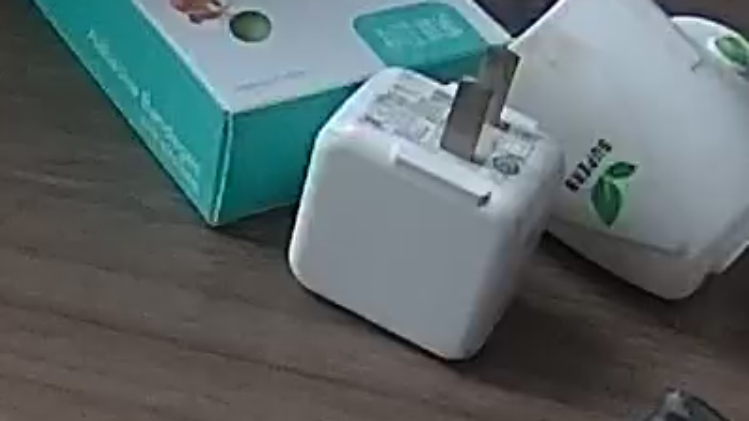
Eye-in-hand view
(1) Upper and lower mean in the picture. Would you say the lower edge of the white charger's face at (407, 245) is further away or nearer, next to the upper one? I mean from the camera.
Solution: Further away
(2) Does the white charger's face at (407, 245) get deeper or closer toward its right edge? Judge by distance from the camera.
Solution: Closer
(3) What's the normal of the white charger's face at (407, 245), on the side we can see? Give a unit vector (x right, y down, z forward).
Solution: [-0.42, 0.51, -0.75]
